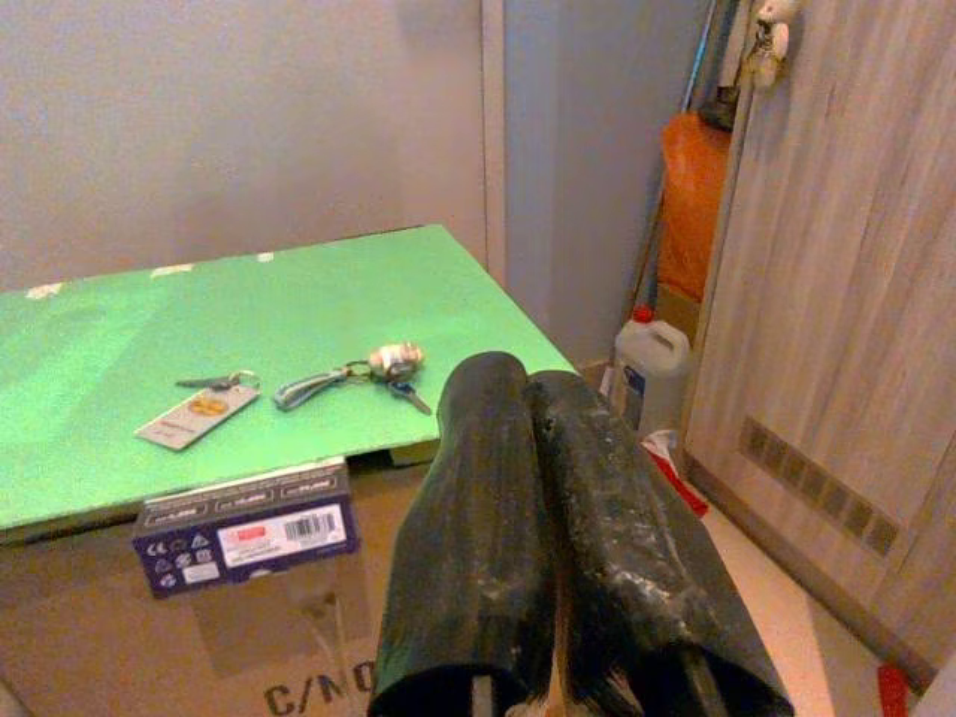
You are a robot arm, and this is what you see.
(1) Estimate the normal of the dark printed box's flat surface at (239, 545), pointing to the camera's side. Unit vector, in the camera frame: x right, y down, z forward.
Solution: [0.25, 0.28, -0.93]
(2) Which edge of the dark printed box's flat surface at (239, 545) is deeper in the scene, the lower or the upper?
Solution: The lower edge
